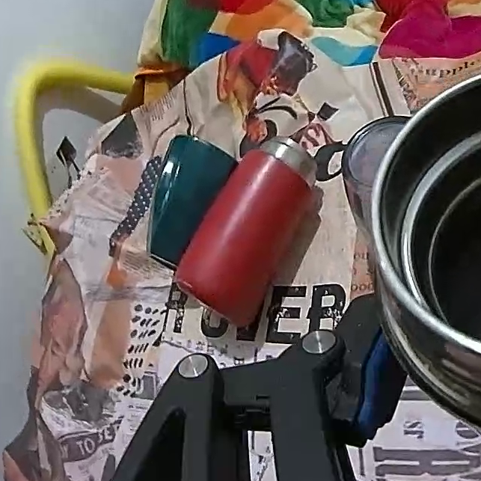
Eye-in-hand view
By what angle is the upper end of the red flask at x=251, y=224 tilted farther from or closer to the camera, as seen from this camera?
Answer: 14 degrees farther.
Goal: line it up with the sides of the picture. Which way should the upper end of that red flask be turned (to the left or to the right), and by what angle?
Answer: Turn it 28 degrees left.
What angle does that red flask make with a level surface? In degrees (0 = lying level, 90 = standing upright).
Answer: 1 degree.
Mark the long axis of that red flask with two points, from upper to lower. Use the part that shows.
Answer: x=298, y=143 and x=210, y=309
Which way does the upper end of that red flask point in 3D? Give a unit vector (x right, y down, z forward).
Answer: (0.50, -0.85, 0.19)
